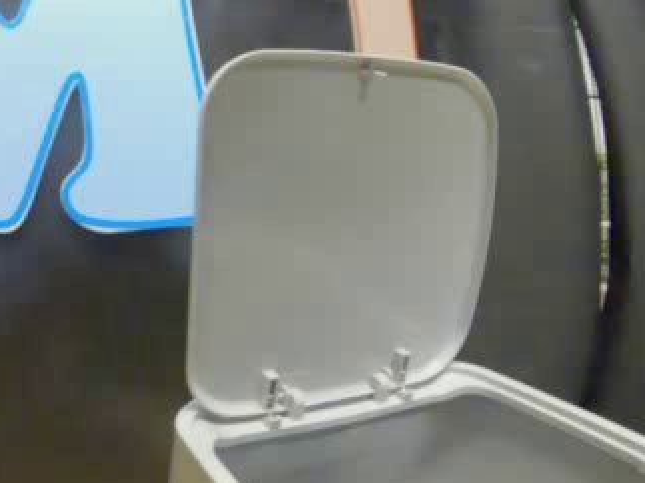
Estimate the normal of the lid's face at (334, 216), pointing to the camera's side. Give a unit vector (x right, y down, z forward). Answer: [0.58, 0.20, -0.79]
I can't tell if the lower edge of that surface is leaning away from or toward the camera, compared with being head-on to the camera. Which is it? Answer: Away from the camera.
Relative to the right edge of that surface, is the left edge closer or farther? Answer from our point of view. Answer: Closer.
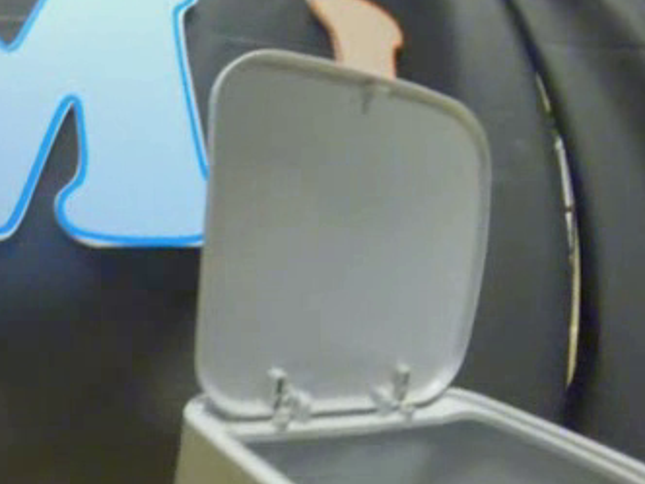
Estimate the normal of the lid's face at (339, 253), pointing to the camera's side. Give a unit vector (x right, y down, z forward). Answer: [0.60, 0.10, -0.80]
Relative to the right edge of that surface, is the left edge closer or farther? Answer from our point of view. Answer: Closer.
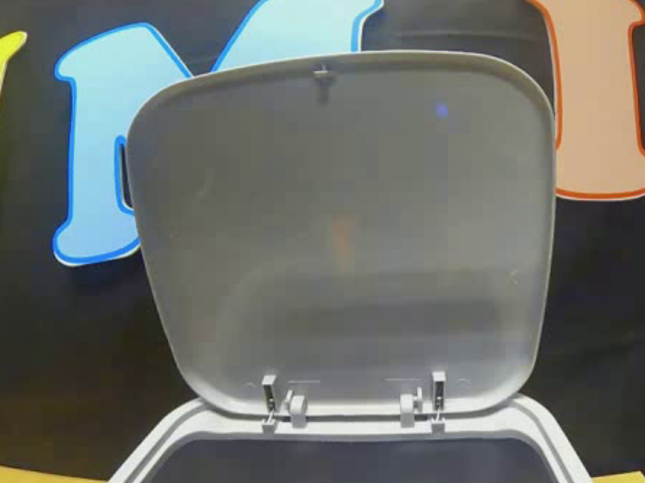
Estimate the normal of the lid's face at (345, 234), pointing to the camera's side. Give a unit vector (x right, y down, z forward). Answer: [-0.14, 0.27, -0.95]
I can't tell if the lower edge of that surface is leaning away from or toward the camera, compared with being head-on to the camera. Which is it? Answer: Away from the camera.
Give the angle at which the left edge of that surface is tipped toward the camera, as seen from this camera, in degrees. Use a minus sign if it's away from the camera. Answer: -6
